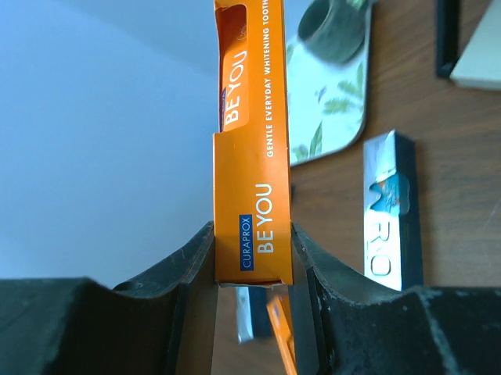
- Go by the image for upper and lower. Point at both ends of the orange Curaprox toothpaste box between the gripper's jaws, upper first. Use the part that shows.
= 246,0 and 251,285
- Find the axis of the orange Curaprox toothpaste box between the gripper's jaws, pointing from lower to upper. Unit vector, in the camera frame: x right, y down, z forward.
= x=-0.02, y=-0.97, z=0.23
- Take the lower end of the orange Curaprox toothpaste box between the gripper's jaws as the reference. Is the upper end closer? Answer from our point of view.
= No.
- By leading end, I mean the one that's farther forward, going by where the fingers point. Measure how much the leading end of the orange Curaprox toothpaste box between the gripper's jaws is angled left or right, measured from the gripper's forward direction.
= Left by 1 deg.
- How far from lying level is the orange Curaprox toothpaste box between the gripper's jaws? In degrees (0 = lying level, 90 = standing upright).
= 7 deg.
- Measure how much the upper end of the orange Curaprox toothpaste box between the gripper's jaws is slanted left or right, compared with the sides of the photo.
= Left by 1 deg.
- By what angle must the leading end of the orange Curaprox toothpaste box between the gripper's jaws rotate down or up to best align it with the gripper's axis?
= Turn it down by 27 deg.
